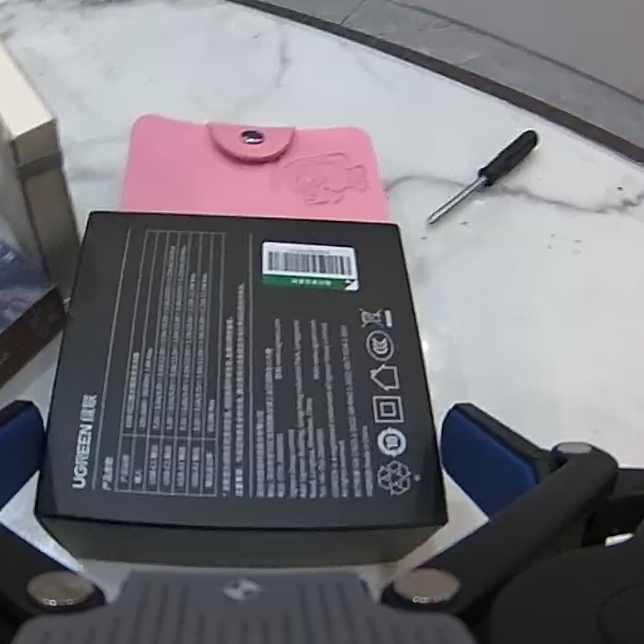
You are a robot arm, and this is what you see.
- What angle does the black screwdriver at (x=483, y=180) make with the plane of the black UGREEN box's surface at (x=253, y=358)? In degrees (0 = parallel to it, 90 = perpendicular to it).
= 4 degrees.
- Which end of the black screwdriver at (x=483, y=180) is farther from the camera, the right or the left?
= Right.
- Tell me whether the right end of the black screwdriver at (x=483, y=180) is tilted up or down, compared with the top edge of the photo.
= Up.
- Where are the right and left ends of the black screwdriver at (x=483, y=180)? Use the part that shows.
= (x=538, y=135) and (x=427, y=224)
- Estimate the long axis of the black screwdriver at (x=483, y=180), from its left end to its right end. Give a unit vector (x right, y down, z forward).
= (0.71, -0.54, 0.44)
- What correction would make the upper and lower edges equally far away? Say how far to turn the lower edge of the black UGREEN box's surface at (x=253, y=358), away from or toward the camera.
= Turn it away from the camera by 31 degrees.
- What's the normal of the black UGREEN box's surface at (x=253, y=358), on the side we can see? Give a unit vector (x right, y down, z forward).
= (0.16, -0.57, -0.81)
